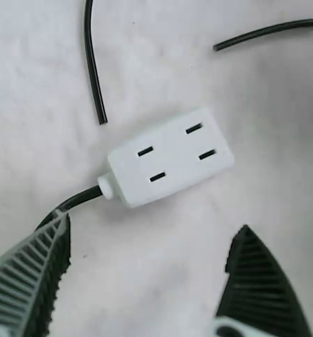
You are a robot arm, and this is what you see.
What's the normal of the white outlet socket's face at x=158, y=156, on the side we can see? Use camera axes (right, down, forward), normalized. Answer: x=0.05, y=-0.06, z=-1.00
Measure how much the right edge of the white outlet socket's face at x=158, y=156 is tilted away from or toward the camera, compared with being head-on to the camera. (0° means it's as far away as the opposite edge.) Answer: 3 deg away
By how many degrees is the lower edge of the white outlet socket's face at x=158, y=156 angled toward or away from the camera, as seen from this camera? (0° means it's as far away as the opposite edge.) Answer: 6 deg toward
